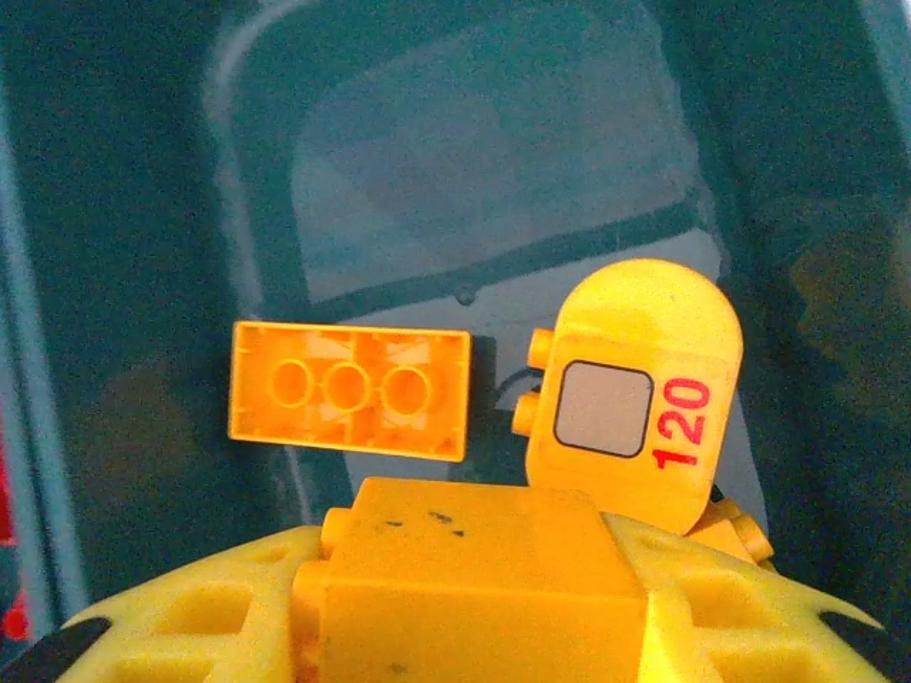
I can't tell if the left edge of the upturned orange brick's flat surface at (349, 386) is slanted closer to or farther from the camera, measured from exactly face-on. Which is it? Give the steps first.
Normal (right, down, forward): [-0.21, -0.06, -0.98]
Result: farther from the camera
